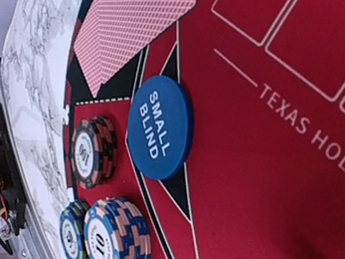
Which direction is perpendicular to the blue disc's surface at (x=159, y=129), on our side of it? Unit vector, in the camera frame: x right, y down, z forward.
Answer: x=-0.77, y=-0.03, z=-0.64
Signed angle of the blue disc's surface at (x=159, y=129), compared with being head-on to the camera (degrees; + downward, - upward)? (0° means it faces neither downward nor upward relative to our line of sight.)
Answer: -3
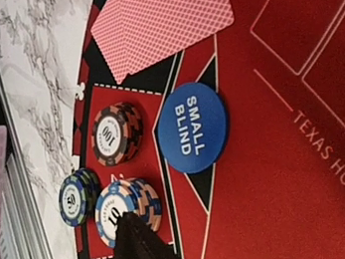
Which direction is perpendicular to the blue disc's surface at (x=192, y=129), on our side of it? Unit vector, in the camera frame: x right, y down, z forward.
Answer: x=-0.66, y=-0.03, z=-0.75
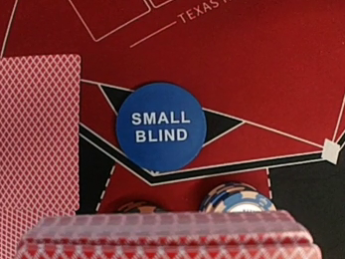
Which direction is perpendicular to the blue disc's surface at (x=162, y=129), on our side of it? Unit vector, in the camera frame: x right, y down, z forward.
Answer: x=0.09, y=0.04, z=-1.00
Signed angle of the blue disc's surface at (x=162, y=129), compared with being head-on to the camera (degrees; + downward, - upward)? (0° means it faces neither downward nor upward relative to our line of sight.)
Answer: 2
